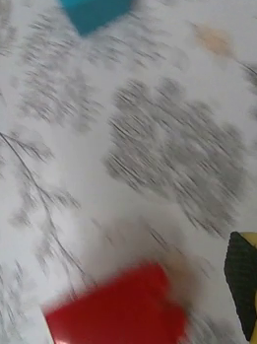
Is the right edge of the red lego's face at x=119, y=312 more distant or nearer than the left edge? Nearer.
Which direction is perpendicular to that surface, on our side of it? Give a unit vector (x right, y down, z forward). [-0.14, -0.13, -0.98]
